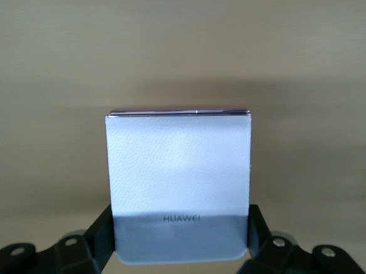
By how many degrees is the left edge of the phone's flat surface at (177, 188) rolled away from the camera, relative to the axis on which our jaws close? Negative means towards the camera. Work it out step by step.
Normal (right, down, forward): [-0.02, 0.19, -0.98]
Line between the fingertips: [1.00, -0.01, -0.07]
Result: -3
